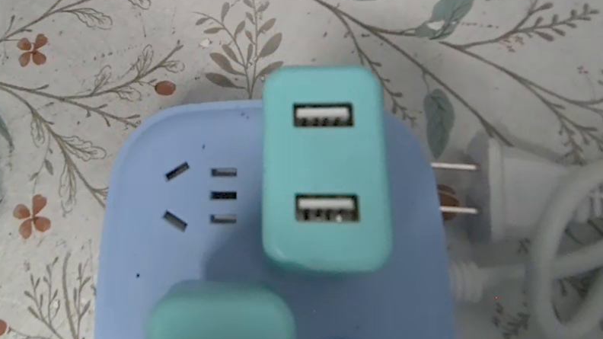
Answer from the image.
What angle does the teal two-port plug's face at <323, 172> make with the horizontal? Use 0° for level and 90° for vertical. 2 deg
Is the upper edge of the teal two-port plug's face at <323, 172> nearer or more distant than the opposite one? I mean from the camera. more distant
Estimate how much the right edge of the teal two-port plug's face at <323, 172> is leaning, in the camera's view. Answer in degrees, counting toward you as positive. -4
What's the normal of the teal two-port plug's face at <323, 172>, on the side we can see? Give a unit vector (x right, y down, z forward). (0.03, -0.18, -0.98)
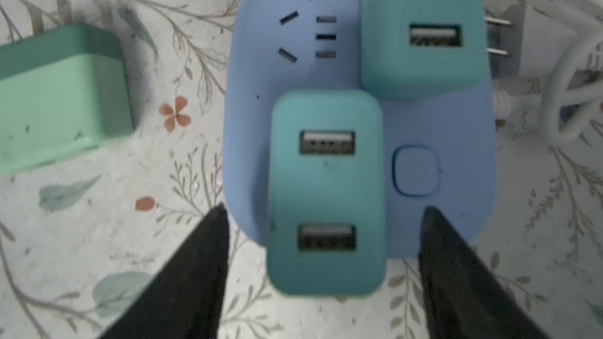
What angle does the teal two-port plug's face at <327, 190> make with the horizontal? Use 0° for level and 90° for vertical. 1 deg
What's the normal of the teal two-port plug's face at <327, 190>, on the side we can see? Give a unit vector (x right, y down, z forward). (-0.07, 0.11, -0.99)
